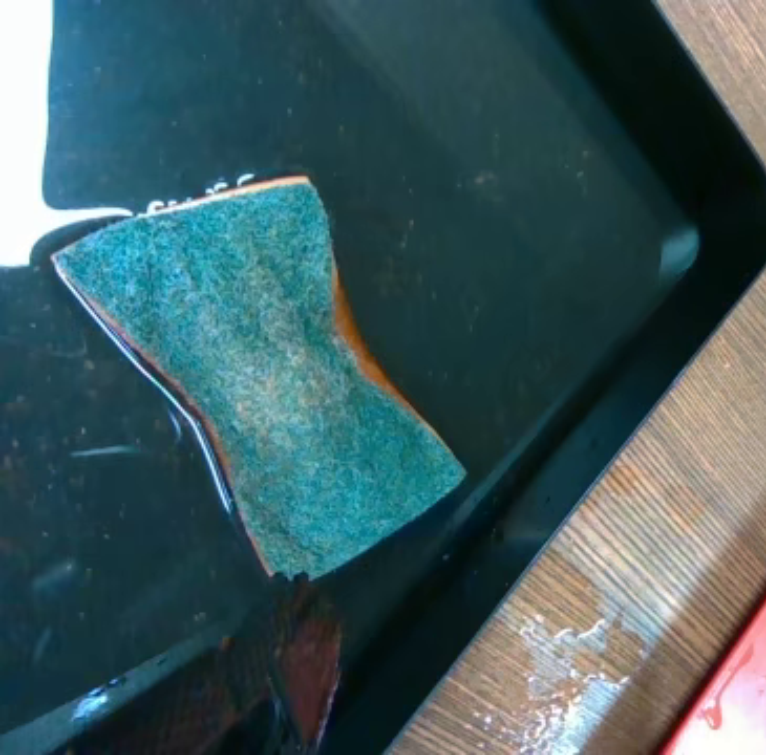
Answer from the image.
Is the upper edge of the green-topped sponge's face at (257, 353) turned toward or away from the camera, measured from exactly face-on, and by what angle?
2 deg toward
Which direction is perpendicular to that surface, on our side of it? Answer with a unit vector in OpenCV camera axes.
x=0.18, y=0.06, z=-0.98
